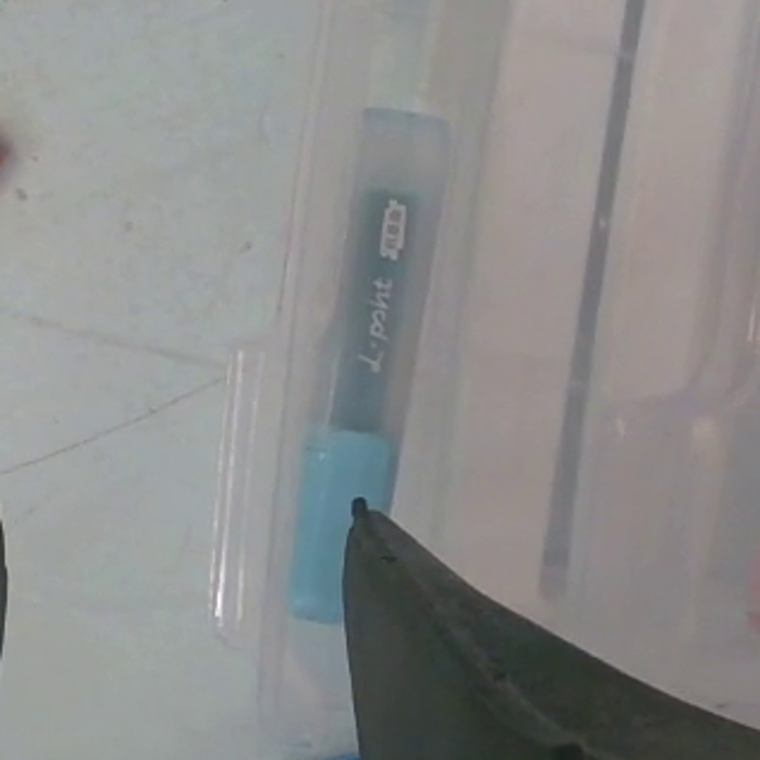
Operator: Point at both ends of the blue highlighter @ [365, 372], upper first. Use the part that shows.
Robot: [425, 114] and [307, 620]
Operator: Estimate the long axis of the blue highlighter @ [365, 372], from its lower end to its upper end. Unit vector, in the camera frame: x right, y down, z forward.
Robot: [0.22, -0.97, 0.05]
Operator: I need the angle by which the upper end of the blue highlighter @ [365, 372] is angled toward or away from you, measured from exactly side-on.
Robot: Away from me by 3 deg.
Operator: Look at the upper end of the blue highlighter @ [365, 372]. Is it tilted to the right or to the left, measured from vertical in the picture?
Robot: To the right.
